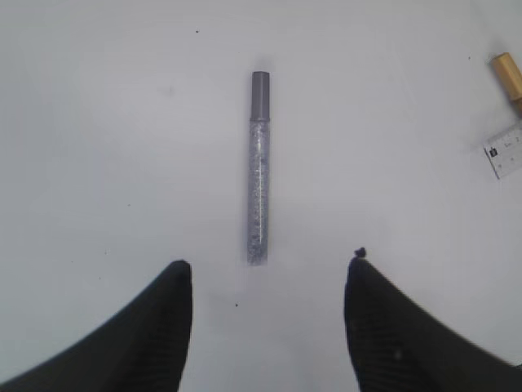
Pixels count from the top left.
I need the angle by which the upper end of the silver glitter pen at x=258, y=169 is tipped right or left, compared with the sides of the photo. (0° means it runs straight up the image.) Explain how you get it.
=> Ends: upper x=260, y=72; lower x=256, y=265
Result: 1° right
